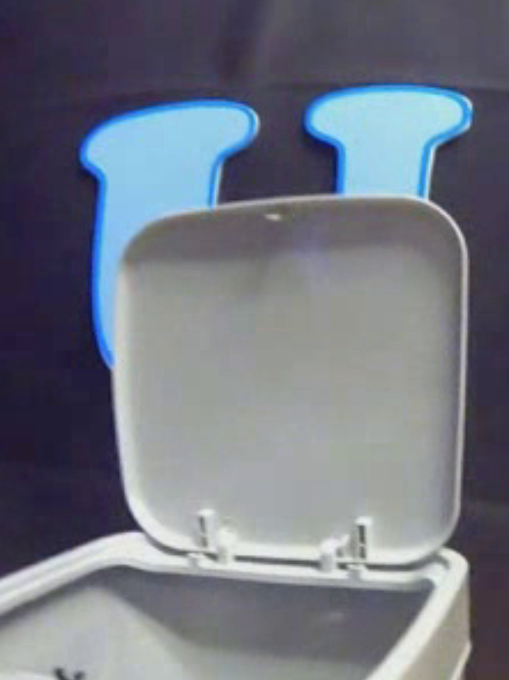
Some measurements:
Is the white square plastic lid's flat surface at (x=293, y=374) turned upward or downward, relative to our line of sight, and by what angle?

down by 5 degrees

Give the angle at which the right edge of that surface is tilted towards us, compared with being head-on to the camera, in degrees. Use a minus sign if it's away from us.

19

